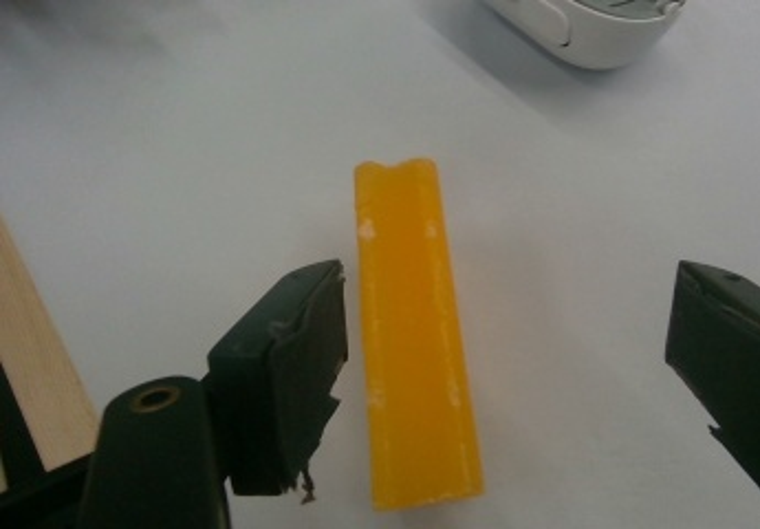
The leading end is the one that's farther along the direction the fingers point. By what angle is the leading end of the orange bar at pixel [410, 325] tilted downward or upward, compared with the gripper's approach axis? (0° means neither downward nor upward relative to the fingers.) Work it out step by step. Ends: upper [397, 159]; lower [425, 505]
Axis, lower to upper (right, down, forward): [-0.05, -0.93, 0.37]
Fingers: [0.16, -0.31, 0.94]
Result: Upward by 51 degrees.
